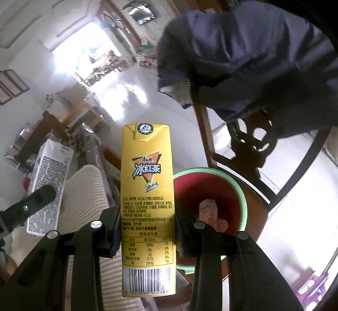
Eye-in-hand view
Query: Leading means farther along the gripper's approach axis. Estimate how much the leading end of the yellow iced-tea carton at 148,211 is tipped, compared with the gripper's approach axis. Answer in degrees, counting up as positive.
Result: 57
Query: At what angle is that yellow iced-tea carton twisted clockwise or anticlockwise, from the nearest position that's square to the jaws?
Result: 3° anticlockwise
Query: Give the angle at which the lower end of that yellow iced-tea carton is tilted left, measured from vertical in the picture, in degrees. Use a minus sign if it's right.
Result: -2
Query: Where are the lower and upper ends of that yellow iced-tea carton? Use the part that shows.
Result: 151,297 and 144,122
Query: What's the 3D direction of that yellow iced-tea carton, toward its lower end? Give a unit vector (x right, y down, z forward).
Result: [0.09, 0.94, -0.34]
